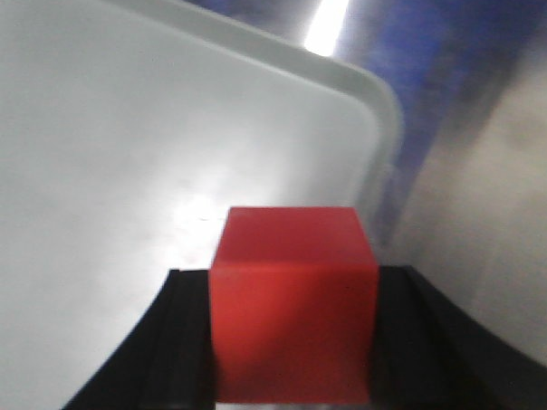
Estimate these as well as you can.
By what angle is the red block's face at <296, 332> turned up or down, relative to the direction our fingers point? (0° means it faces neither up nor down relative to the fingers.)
6 degrees up
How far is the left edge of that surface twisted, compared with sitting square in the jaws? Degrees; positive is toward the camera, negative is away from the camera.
2
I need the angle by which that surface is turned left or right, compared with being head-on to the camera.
5 degrees right
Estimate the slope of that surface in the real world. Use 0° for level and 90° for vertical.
24 degrees
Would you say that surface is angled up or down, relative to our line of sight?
down
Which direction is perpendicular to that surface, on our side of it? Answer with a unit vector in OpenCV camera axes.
[0.02, 0.33, -0.95]
